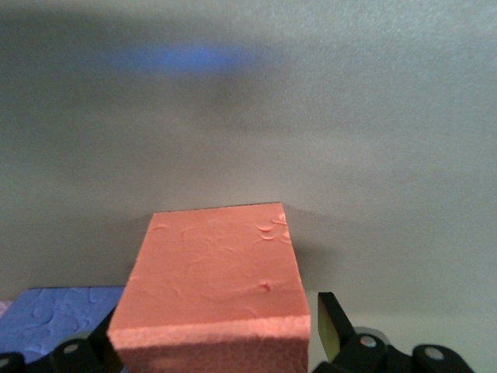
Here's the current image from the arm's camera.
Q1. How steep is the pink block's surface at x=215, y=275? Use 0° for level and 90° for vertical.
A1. 90 degrees

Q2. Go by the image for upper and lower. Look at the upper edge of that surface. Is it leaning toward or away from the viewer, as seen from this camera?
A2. Away

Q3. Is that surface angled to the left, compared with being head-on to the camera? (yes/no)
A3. Yes

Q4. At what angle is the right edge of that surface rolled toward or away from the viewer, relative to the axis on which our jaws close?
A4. Toward by 4 degrees

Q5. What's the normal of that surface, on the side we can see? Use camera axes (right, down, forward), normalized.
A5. (-0.08, -0.88, -0.46)

